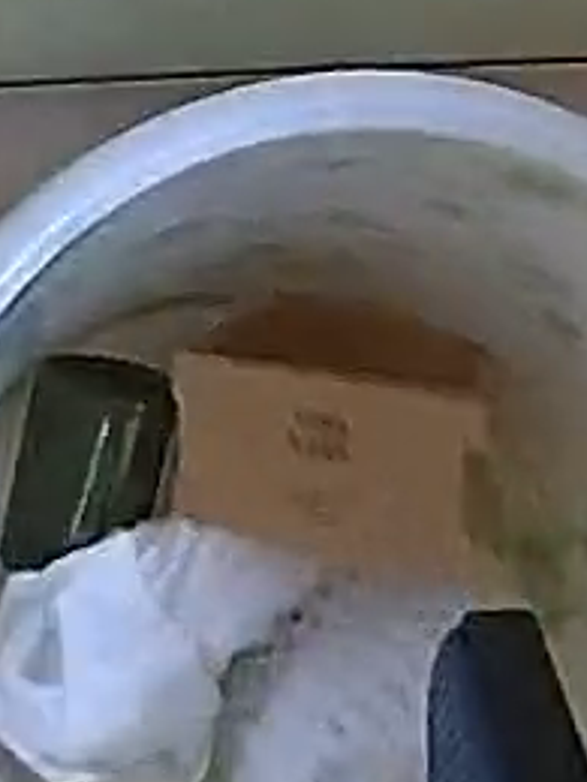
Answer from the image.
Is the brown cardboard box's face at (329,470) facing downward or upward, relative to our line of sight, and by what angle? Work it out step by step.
Normal (right, down, forward): [0.04, -0.01, -1.00]
Result: 2° down.
